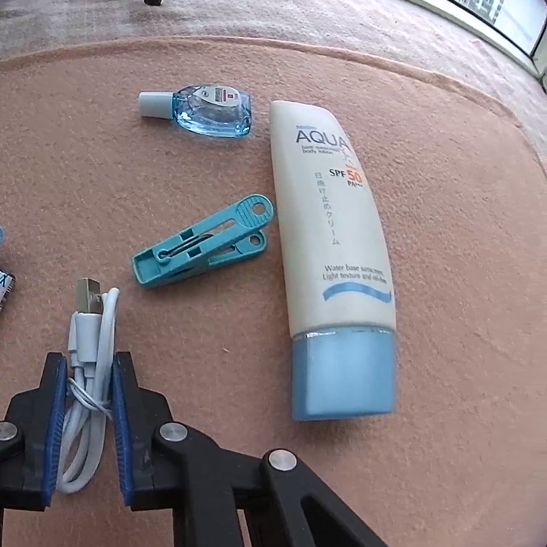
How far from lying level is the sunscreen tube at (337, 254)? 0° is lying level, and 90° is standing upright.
2°
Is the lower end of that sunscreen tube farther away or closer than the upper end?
closer
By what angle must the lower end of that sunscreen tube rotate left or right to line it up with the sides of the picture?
turn it left by 8°
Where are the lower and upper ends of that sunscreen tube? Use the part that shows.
(342, 419) and (298, 94)
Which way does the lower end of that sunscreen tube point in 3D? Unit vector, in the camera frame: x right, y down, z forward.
x=0.04, y=0.92, z=-0.39
